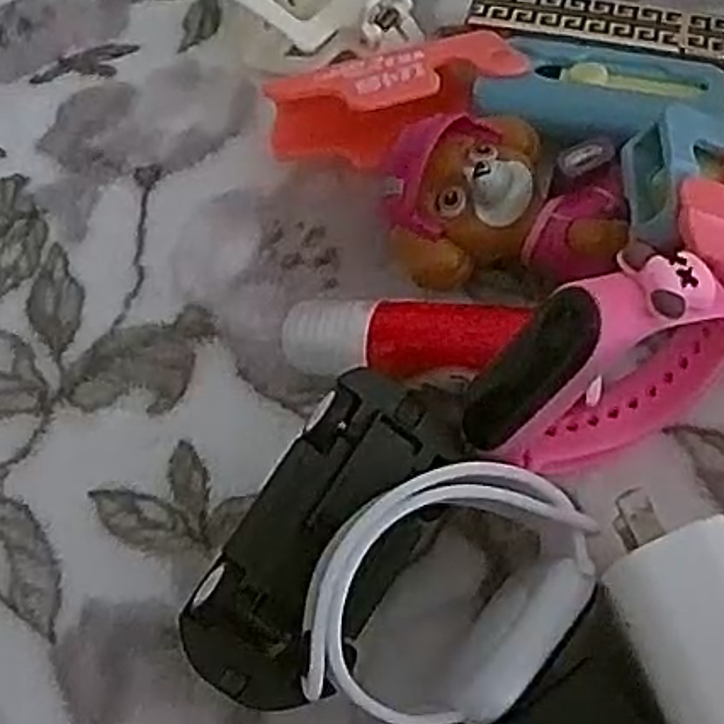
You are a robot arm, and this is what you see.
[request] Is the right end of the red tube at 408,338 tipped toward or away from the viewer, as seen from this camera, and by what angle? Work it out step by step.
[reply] Ends: right 533,335; left 282,342
Axis, left to right (right, down, forward): x=0.90, y=-0.02, z=-0.43
Result: 23° toward
